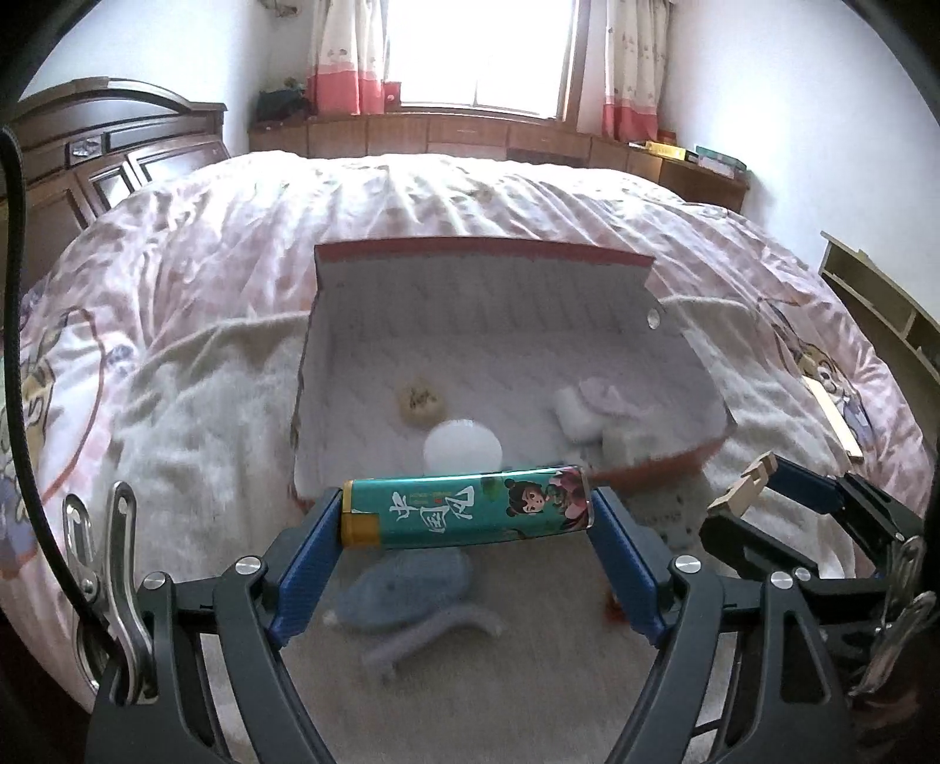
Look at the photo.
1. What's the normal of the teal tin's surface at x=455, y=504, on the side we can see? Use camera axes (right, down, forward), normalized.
[0.06, -0.55, -0.84]
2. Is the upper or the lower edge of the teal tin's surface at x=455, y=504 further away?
The upper edge.
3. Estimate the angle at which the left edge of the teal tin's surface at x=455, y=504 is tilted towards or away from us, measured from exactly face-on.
Towards us by 1 deg.
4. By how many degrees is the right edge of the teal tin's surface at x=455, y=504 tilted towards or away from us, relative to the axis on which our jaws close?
Away from us by 3 deg.
